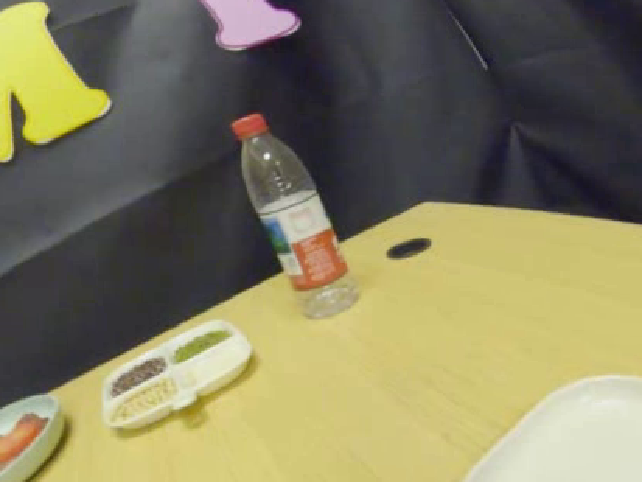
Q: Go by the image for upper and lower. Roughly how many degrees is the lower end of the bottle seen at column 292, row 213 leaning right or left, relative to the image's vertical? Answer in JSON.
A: {"direction": "right", "degrees": 24}
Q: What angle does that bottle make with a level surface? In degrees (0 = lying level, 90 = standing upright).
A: 82 deg
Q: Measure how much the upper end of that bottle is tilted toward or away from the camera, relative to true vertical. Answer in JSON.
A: {"direction": "away", "degrees": 6}
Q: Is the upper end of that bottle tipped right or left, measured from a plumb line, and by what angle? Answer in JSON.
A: {"direction": "right", "degrees": 6}
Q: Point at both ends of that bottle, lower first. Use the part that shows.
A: column 332, row 314 and column 245, row 115
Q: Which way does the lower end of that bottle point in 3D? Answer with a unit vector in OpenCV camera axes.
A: (0.32, 0.94, 0.11)
